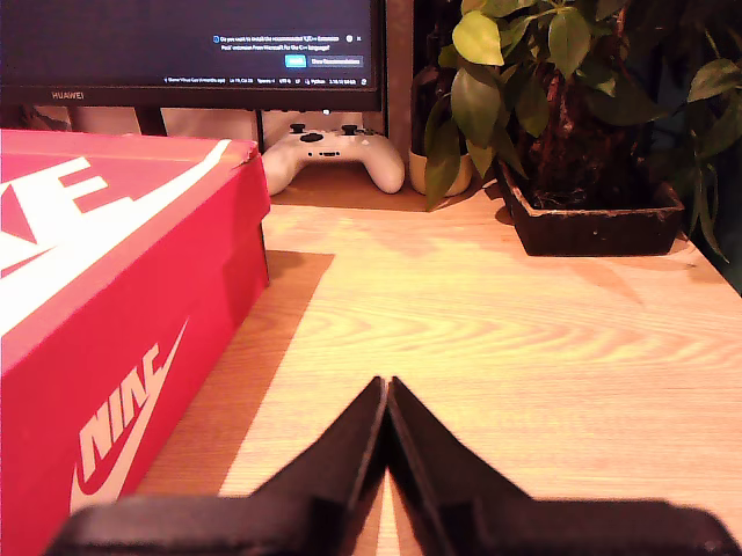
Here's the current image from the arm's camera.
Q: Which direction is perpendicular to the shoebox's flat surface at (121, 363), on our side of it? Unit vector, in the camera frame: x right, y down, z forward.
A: (0.98, 0.13, -0.13)
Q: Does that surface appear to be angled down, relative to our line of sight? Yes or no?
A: Yes.
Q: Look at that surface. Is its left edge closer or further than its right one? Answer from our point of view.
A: Closer.
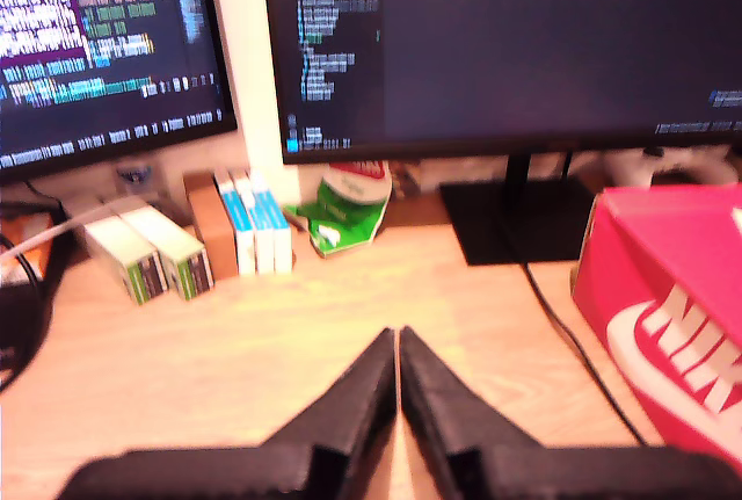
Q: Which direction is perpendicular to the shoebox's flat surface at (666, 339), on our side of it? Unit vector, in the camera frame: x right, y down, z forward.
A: (-0.99, 0.05, -0.11)
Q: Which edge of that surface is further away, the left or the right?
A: Left.
